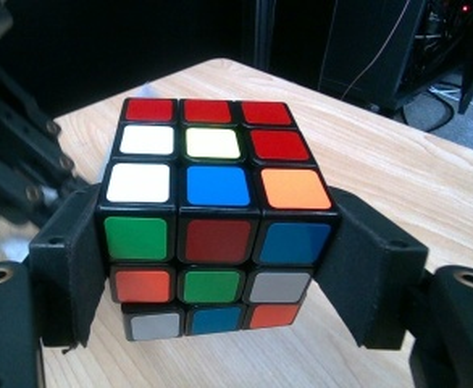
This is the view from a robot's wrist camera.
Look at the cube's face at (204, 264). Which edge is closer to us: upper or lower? upper
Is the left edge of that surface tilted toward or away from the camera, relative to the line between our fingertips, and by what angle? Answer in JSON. {"direction": "toward", "degrees": 1}
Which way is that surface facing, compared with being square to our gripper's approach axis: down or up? down
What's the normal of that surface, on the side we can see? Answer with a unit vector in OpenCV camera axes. [0.15, 0.64, -0.76]
